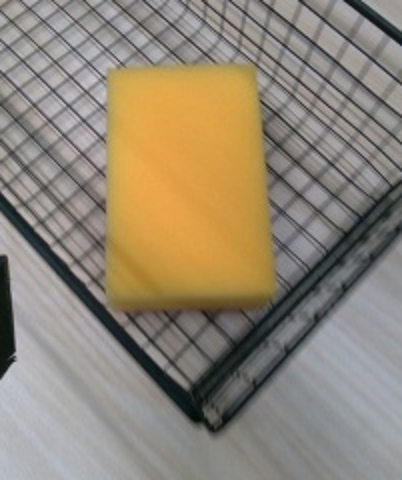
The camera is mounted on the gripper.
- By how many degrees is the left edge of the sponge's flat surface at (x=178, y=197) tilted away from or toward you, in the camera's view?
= 1 deg toward me
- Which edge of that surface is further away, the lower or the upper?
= The upper edge
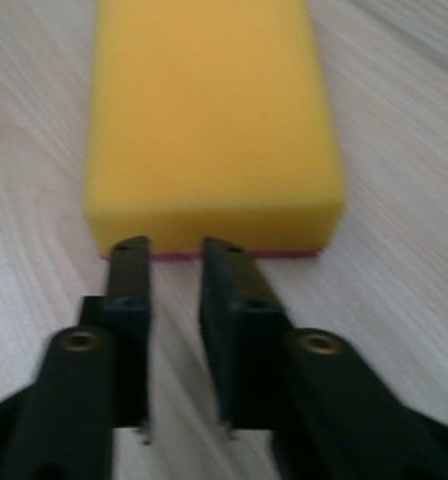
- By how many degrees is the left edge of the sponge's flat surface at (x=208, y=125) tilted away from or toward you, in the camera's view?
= 1 deg toward me
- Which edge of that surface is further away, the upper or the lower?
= The upper edge
